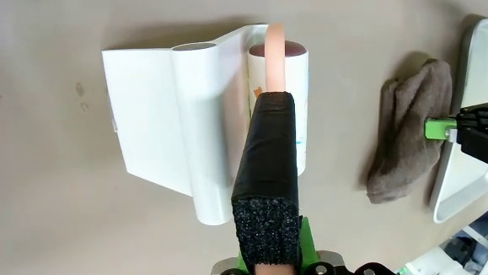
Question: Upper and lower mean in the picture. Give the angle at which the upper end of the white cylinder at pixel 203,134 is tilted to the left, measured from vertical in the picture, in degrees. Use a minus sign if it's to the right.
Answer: 7

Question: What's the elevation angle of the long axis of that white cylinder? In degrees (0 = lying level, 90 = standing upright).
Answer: 1°

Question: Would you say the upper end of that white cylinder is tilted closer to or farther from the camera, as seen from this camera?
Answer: closer

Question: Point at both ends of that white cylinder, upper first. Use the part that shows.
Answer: 194,43 and 217,225

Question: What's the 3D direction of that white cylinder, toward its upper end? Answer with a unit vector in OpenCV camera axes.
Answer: [-0.06, -0.90, -0.43]

